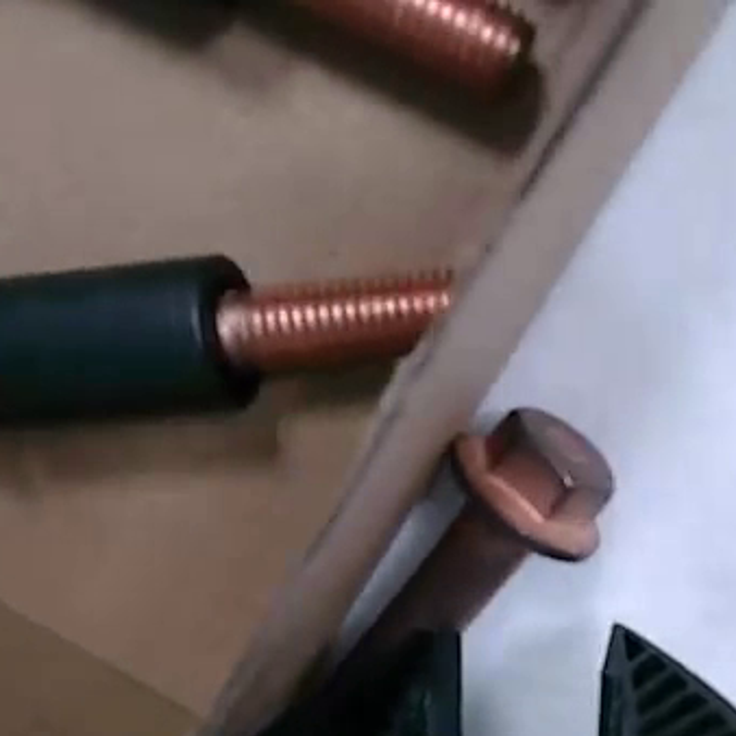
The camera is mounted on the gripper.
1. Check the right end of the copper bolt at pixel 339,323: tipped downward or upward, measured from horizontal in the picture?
Upward
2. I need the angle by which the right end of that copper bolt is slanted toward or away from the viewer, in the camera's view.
Toward the viewer by 5 degrees
